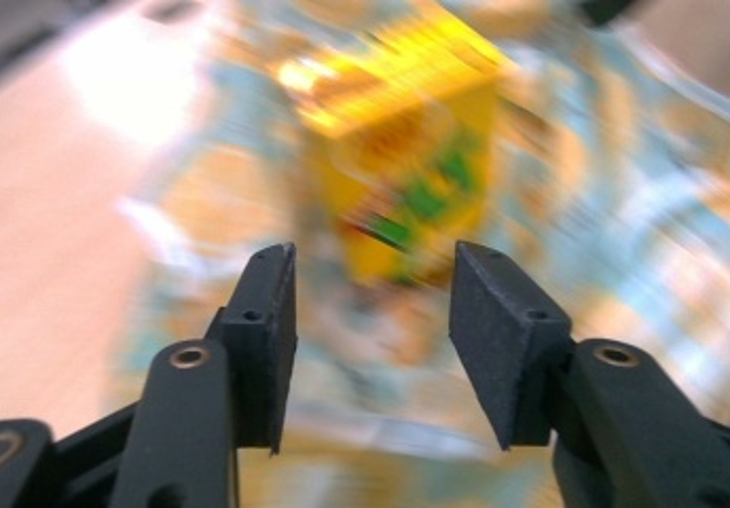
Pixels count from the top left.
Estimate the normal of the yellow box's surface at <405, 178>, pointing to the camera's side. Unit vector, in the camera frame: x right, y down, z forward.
x=0.42, y=0.65, z=-0.64
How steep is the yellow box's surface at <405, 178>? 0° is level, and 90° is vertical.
86 degrees
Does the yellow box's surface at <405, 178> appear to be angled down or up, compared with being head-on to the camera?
Down
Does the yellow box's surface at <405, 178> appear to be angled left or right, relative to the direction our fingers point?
Right
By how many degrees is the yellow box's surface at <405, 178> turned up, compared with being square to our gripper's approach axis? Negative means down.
-27
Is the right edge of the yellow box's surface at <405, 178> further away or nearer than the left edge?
Further away
